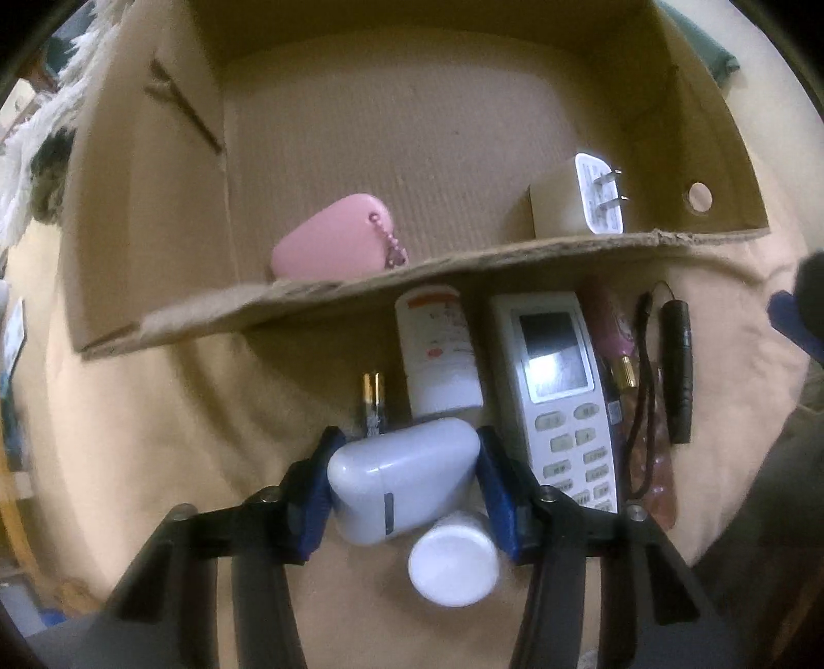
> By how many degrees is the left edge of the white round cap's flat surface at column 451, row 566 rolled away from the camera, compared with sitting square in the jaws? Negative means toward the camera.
13
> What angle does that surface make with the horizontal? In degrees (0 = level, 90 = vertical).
19 degrees.
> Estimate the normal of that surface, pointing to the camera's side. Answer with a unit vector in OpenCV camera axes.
(-0.21, -0.35, -0.91)
